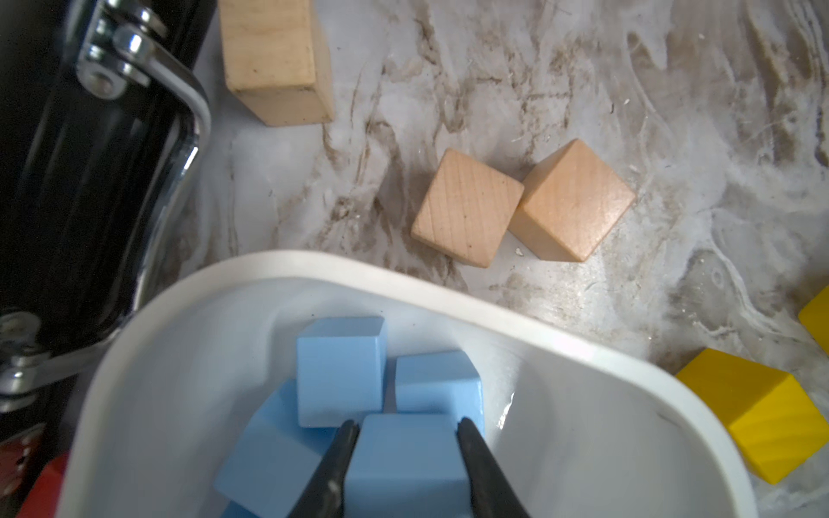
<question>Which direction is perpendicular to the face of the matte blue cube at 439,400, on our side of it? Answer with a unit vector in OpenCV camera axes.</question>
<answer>[0.00, -0.02, -1.00]</answer>
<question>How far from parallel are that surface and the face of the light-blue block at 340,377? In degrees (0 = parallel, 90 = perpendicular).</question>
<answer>3 deg.</answer>
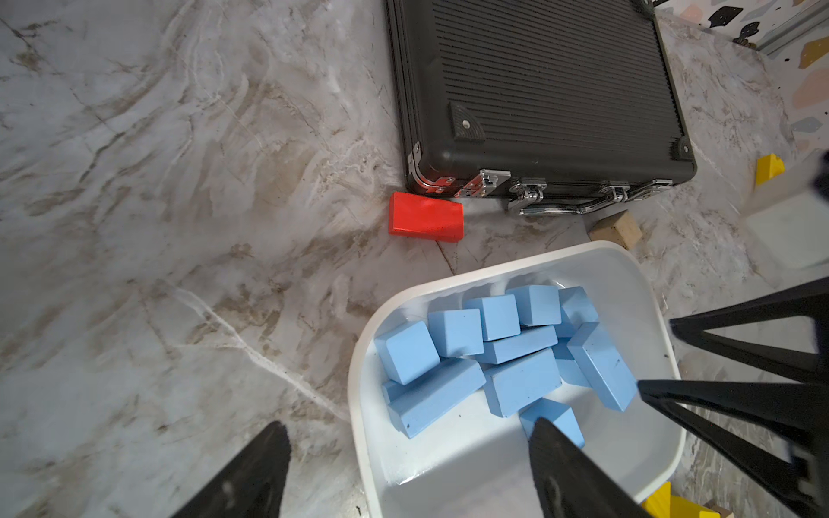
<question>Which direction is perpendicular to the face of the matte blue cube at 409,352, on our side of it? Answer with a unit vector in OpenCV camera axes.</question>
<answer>[0.38, -0.18, -0.91]</answer>
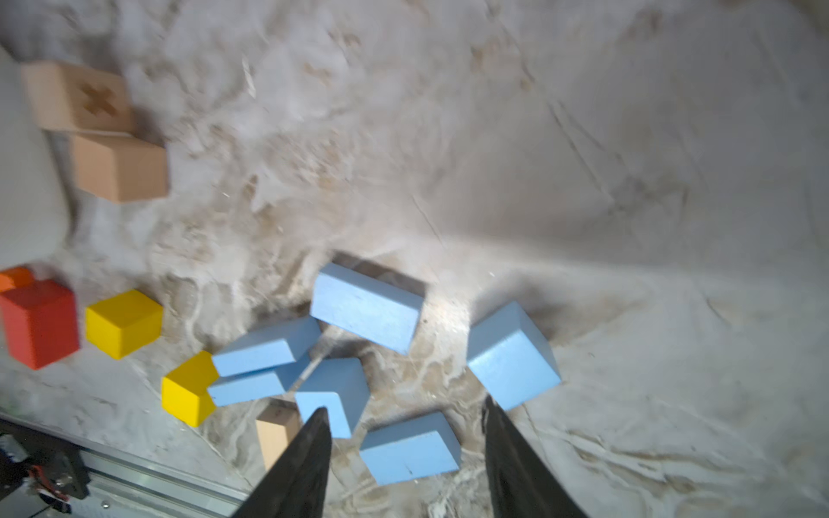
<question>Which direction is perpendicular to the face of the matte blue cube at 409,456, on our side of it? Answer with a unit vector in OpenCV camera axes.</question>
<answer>[-0.23, 0.29, -0.93]</answer>
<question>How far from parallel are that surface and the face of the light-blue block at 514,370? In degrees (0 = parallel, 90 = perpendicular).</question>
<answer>0 deg.</answer>
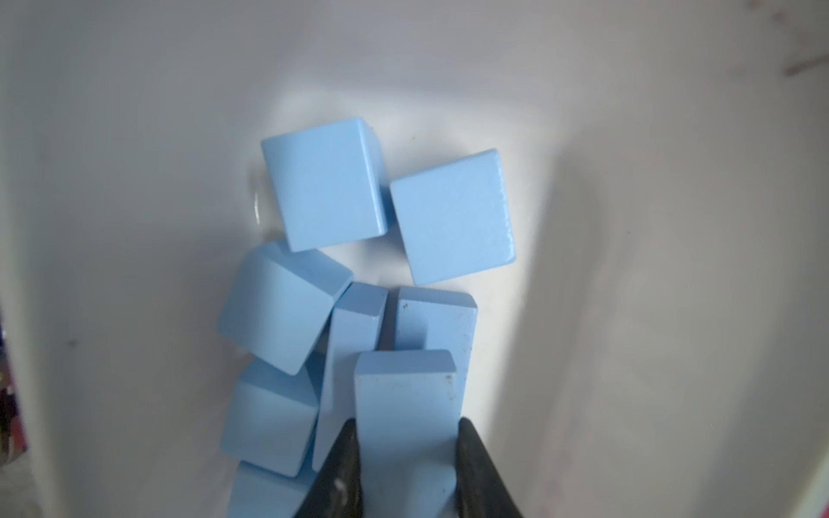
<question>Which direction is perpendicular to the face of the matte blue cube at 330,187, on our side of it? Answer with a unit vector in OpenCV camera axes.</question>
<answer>[-0.05, 0.22, -0.97]</answer>
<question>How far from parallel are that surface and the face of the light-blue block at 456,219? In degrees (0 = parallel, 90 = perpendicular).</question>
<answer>1 deg.</answer>
